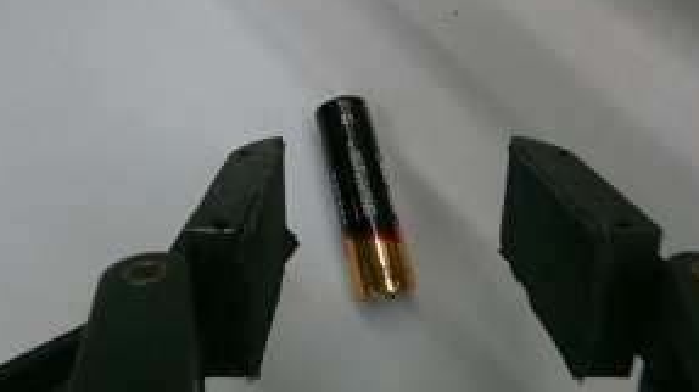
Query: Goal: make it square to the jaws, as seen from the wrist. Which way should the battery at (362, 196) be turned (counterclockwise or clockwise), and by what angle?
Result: Turn it clockwise by 17 degrees.
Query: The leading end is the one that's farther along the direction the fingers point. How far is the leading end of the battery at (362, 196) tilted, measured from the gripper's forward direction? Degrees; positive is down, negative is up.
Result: -52
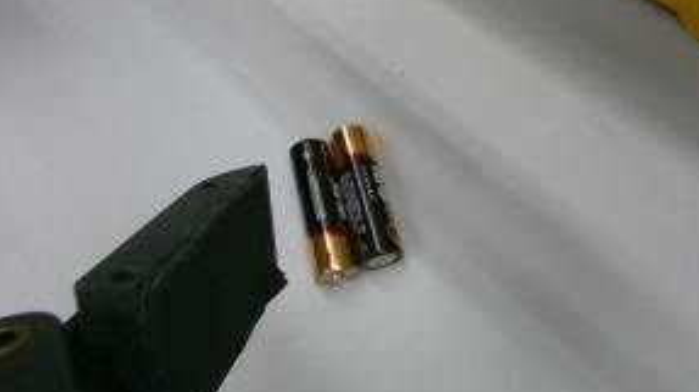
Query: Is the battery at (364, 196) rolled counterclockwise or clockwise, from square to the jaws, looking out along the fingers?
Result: Counterclockwise.
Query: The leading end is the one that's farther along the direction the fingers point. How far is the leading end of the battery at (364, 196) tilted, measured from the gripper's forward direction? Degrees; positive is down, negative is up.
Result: -45
